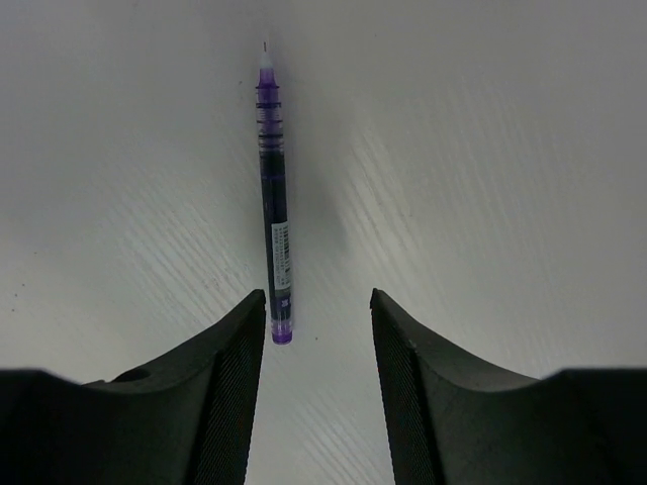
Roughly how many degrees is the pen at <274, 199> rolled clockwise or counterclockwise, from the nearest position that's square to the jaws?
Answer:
1° counterclockwise
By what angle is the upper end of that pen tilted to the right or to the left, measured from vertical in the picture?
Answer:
3° to the left
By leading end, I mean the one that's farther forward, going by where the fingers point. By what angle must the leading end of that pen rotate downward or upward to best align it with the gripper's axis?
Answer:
turn it 61° downward
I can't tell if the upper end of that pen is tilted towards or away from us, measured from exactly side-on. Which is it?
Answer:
towards us
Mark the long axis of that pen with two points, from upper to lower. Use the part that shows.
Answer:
<265, 42> and <283, 344>
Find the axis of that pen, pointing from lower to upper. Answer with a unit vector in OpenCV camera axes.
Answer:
(-0.02, -0.94, -0.35)
